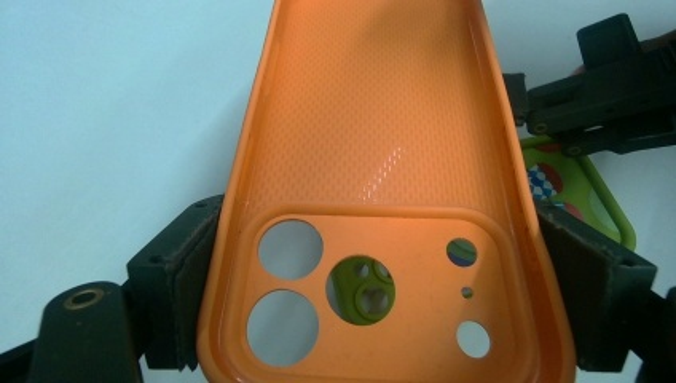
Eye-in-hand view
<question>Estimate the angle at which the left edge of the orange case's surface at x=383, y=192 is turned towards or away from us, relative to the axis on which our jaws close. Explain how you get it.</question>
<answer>Normal (right, down, forward): [0.00, -0.43, -0.90]
Line between the fingertips: [1.00, 0.00, 0.00]
Result: 0°.</answer>
